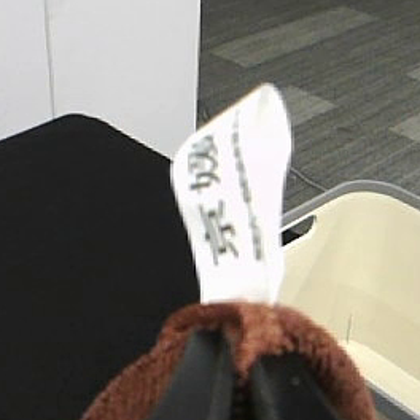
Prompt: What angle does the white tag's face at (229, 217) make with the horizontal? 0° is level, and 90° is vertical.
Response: 48°

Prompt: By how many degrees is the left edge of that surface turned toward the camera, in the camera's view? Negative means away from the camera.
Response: -28

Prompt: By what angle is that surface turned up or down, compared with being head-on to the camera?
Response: 16° up

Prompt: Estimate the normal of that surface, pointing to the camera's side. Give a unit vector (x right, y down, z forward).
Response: x=-0.48, y=-0.26, z=-0.84

